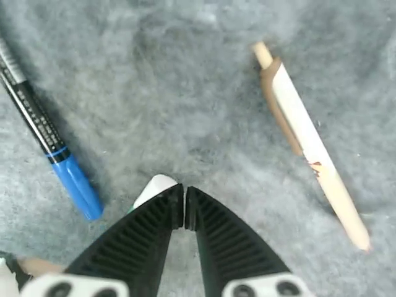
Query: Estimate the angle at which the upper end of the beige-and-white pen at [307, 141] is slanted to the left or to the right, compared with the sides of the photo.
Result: left by 29°
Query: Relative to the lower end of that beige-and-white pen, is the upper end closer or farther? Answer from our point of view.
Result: closer
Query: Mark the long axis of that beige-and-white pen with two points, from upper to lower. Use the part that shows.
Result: [254, 44] and [367, 250]
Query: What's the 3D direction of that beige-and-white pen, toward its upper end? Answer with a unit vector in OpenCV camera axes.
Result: x=-0.57, y=-0.73, z=-0.39
